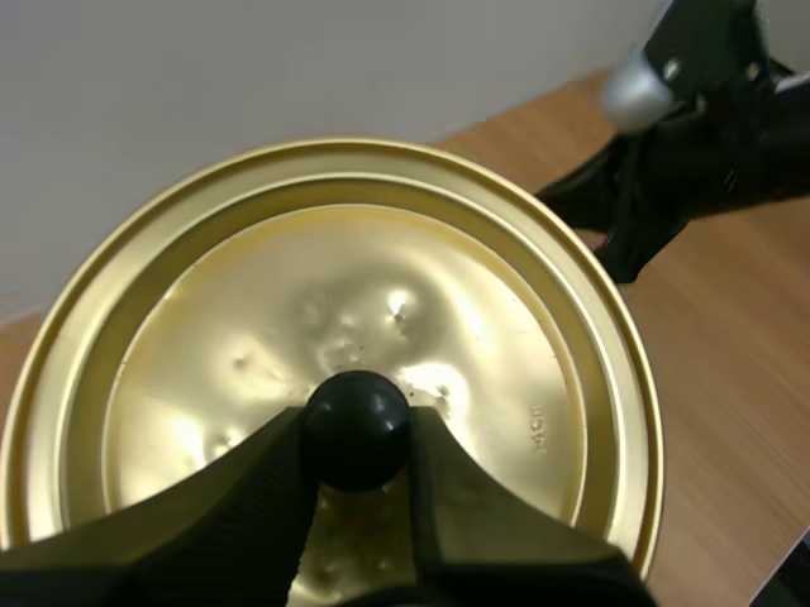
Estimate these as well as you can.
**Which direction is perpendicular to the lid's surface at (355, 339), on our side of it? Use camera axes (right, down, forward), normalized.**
(0.08, -0.24, -0.97)

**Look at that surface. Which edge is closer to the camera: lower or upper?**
The lower edge.

